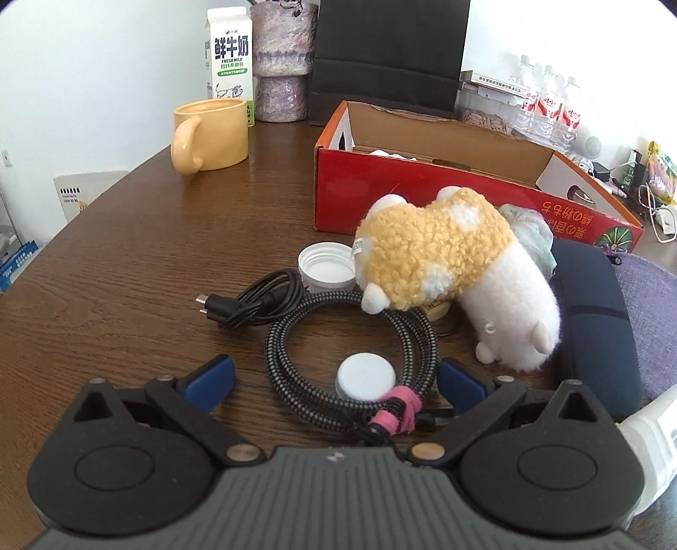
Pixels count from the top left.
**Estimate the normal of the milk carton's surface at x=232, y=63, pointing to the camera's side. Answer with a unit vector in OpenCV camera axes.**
x=0.50, y=0.58, z=-0.65

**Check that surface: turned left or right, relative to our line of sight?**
right

